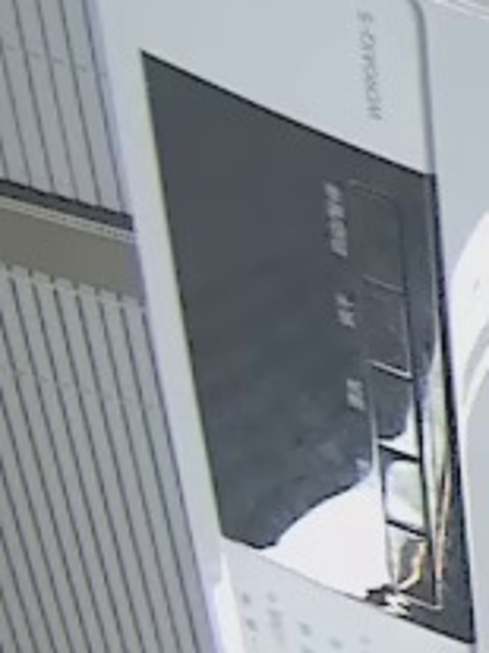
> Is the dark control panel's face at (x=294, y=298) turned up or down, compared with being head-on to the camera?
Down
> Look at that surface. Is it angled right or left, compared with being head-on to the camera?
Left
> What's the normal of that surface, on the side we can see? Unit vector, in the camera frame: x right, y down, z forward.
x=-0.67, y=0.41, z=-0.61
